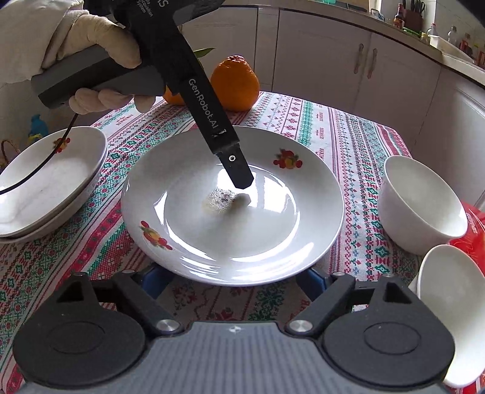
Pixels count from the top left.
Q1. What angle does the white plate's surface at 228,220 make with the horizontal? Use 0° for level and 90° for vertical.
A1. 4°.

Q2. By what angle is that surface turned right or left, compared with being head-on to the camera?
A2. Right by 3°.

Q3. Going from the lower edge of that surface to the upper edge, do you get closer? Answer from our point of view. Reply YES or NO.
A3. NO

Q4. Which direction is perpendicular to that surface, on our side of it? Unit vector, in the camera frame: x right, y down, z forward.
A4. (0.09, -0.67, -0.74)

